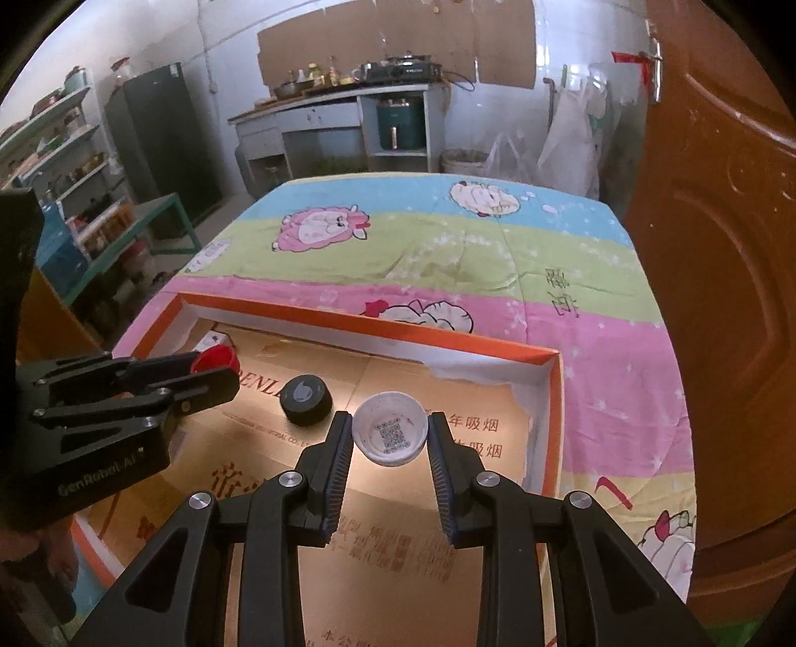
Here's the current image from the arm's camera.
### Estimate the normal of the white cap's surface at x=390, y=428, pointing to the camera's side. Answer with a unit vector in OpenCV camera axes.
x=-0.13, y=-0.48, z=-0.87

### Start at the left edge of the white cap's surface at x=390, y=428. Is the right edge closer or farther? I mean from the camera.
closer

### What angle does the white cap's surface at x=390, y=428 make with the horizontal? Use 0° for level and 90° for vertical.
15°

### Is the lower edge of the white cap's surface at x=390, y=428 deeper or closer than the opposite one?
closer

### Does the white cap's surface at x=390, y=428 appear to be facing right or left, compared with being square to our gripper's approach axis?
left

